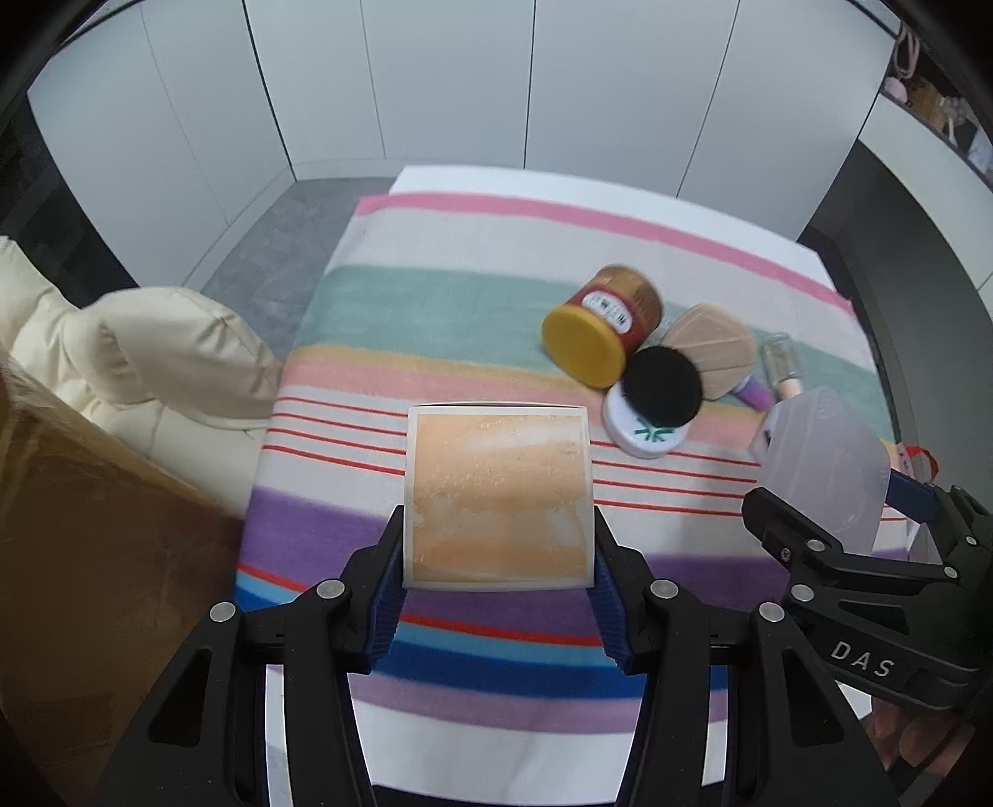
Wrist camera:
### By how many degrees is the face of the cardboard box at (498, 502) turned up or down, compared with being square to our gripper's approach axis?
32° up.

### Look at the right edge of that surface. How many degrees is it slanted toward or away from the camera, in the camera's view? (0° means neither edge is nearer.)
2° away.

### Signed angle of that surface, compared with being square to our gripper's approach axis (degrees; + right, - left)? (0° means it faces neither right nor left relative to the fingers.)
1

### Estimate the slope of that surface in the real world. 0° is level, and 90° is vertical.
8°.

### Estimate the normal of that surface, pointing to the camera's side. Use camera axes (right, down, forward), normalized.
x=0.03, y=-0.32, z=-0.95

